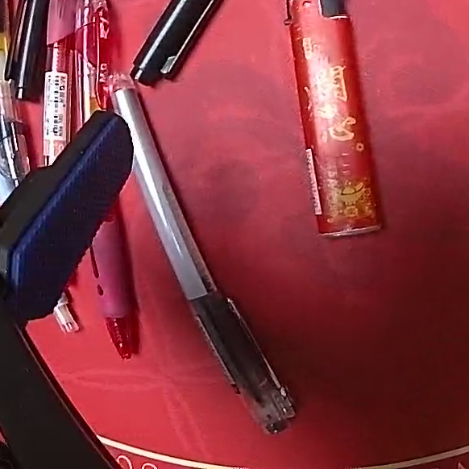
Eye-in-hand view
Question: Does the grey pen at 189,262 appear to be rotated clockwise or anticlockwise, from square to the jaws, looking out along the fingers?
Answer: anticlockwise

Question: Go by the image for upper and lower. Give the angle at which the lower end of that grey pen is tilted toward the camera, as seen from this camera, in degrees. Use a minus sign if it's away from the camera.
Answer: 0

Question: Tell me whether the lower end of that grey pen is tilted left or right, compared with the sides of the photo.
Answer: right

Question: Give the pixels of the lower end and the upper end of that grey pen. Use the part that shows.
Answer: 282,430 and 120,81

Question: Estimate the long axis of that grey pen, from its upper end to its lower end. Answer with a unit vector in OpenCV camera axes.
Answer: x=0.40, y=0.92, z=-0.01

